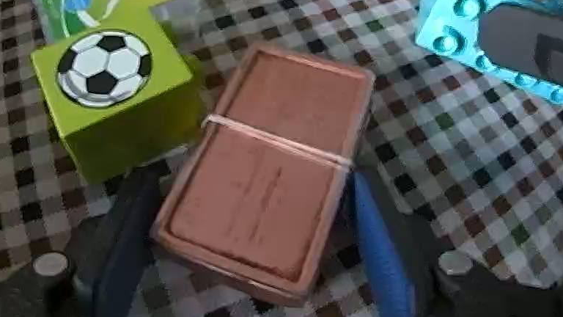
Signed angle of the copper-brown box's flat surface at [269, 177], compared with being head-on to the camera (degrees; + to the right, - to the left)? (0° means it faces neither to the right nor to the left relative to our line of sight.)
1

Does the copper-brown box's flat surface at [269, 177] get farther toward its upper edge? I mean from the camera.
Yes

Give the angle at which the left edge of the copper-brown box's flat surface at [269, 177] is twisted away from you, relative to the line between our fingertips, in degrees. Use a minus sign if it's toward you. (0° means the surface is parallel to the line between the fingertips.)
1

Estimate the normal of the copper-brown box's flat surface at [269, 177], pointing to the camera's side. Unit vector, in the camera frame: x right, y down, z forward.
[0.04, -0.48, -0.87]

